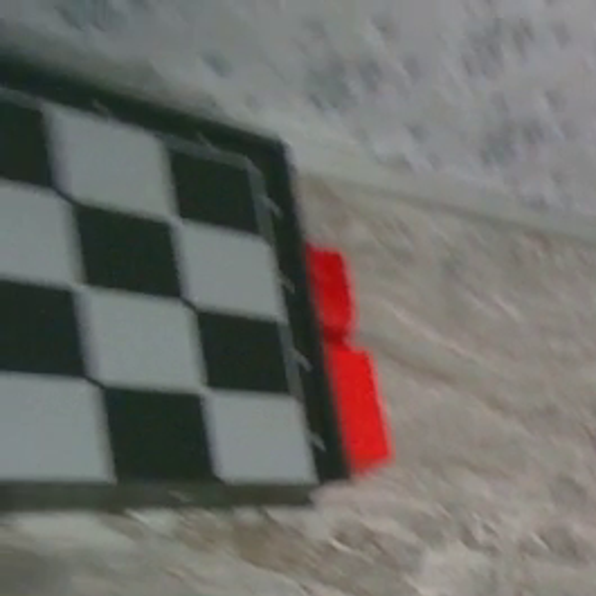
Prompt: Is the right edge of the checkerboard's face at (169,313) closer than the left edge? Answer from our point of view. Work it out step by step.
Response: Normal (right, down, forward): [0.44, -0.45, -0.77]
Result: Nope

